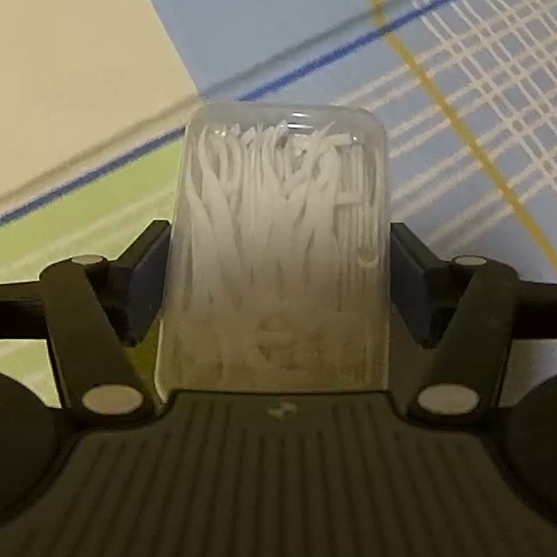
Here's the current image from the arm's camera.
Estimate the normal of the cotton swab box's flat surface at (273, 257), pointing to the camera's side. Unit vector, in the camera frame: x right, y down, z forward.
[0.00, -0.08, -1.00]
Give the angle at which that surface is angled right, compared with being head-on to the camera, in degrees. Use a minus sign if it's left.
-1
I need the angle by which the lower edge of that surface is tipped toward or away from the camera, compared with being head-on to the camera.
7 degrees toward
